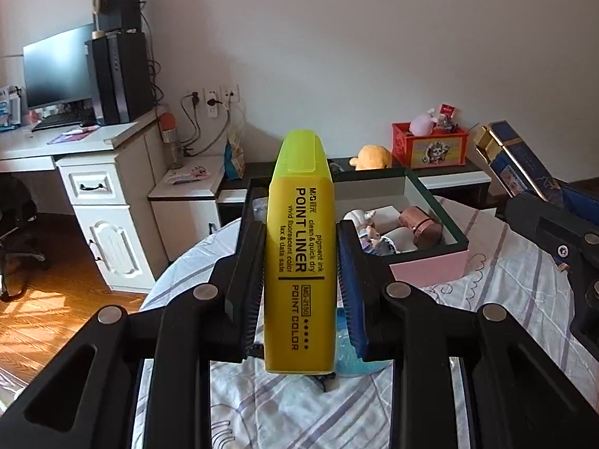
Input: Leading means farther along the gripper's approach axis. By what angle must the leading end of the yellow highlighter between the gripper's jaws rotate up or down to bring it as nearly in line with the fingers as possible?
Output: Turn it 42° down
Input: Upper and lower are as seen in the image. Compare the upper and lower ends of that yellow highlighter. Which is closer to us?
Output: The lower end
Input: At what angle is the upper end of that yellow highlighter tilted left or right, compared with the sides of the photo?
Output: 1° right
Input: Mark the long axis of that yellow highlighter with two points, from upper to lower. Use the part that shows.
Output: 303,130 and 298,374
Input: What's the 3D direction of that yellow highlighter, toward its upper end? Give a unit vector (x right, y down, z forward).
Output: (0.02, -0.95, 0.32)
